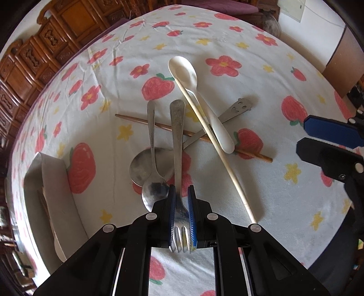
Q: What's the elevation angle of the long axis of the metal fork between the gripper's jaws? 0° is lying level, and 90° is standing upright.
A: 3 degrees.
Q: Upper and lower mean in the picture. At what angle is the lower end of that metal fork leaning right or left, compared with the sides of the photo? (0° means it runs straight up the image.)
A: Right by 3 degrees.
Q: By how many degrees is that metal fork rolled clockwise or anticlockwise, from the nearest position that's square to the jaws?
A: Anticlockwise by 3 degrees.
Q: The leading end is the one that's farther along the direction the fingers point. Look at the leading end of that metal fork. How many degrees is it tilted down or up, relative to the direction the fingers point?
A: Up by 62 degrees.
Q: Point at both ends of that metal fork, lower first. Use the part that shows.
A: (x=182, y=252) and (x=175, y=99)
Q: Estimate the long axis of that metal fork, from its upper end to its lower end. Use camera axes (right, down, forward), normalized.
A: (0.05, 0.96, -0.26)
